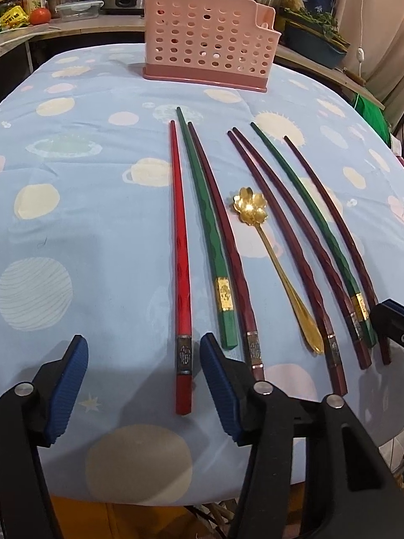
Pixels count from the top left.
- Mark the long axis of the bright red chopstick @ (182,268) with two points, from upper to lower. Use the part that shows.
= (171,120) and (183,415)
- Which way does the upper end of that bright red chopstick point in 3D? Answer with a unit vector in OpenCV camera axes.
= [-0.07, -0.89, 0.46]
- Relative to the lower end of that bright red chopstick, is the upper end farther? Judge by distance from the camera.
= yes
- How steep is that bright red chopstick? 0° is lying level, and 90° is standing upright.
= 0°
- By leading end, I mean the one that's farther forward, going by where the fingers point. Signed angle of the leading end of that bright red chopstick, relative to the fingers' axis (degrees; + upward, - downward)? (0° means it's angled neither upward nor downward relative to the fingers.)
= 48
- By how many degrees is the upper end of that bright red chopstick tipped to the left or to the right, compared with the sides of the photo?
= to the left by 2°
